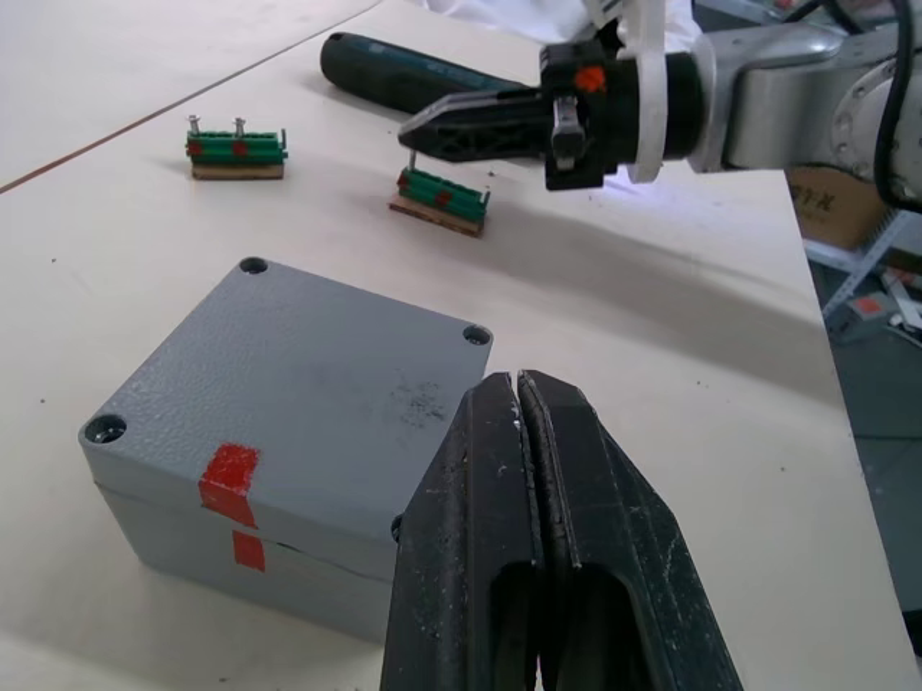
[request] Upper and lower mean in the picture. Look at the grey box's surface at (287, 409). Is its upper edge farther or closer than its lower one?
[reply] farther
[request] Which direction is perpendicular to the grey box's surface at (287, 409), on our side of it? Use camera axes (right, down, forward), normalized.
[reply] (0.19, -0.69, -0.70)
